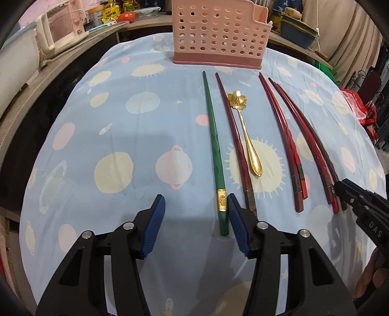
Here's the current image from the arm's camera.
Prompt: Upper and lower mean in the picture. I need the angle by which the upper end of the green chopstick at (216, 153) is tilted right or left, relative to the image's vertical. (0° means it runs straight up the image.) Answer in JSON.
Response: {"direction": "left", "degrees": 7}

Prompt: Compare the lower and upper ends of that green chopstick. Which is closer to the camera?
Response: lower

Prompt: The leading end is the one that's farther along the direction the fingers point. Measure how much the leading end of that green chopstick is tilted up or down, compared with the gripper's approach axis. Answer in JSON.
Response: {"direction": "up", "degrees": 45}

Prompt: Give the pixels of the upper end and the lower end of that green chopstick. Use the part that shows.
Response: (203, 71) and (224, 235)

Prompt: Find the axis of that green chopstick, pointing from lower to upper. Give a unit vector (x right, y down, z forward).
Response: (-0.04, -0.87, 0.49)

